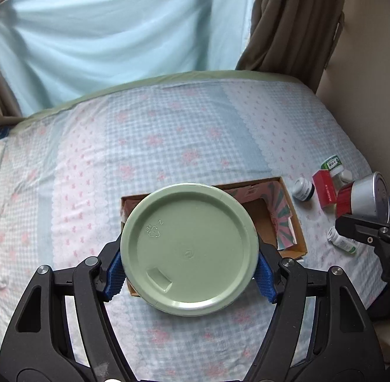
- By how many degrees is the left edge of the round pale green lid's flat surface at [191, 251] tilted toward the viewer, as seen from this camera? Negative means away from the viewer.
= -1
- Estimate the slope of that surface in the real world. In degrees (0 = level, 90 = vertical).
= 11°
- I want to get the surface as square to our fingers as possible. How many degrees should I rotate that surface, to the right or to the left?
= turn it right by 3°
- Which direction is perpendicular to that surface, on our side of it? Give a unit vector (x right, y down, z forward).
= [-0.01, -0.21, -0.98]
